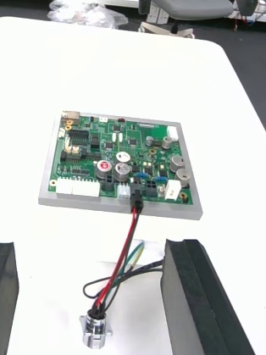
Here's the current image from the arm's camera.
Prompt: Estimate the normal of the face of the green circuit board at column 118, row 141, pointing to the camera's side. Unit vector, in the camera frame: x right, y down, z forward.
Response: (0.18, -0.64, -0.74)

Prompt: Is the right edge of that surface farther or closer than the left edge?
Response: farther

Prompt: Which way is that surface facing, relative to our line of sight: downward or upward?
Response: up

